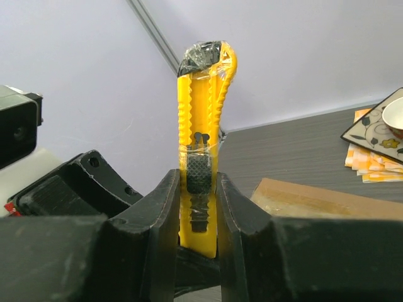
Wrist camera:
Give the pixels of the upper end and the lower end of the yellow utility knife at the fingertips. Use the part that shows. (x=202, y=40) and (x=197, y=257)
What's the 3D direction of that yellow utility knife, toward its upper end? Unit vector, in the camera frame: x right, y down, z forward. (0.02, -0.99, -0.12)
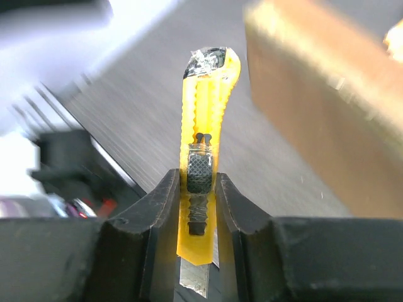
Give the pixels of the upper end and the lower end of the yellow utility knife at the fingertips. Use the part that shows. (x=208, y=45) and (x=192, y=264)
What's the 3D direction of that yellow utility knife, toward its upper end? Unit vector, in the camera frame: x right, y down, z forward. (0.07, -1.00, 0.00)
